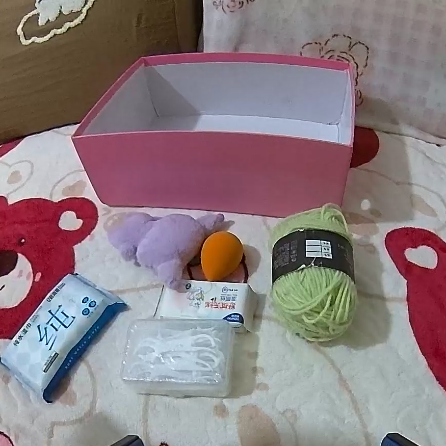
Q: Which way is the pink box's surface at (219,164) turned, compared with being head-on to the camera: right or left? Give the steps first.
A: Normal (right, down, forward): (-0.21, 0.74, -0.64)
Result: Left.
